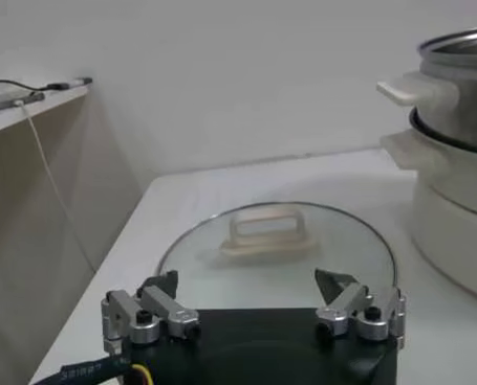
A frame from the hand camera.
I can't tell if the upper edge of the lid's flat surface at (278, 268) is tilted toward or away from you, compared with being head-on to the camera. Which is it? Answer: Away.
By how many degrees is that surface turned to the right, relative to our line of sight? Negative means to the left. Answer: -7
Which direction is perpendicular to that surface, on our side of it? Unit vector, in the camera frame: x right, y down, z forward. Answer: [-0.14, -0.88, -0.45]
